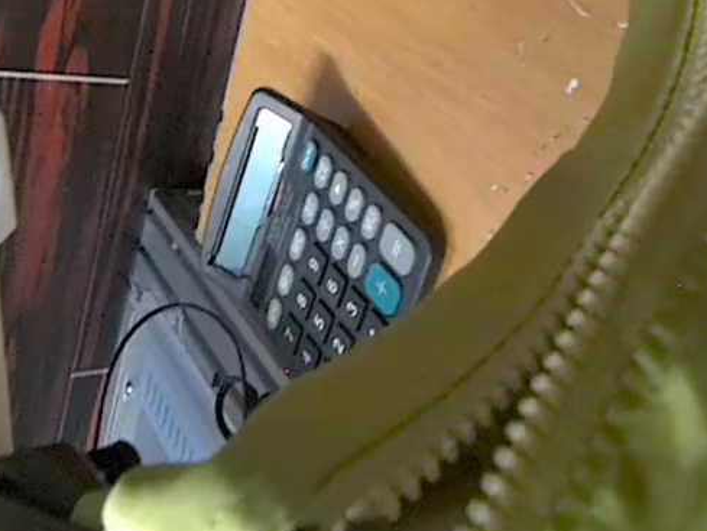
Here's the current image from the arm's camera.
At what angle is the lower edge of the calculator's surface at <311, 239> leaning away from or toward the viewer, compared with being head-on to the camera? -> 6° away from the viewer
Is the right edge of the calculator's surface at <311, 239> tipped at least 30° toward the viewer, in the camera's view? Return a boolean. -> True
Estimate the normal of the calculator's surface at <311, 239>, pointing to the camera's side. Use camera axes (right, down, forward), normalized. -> x=-0.74, y=0.09, z=-0.66
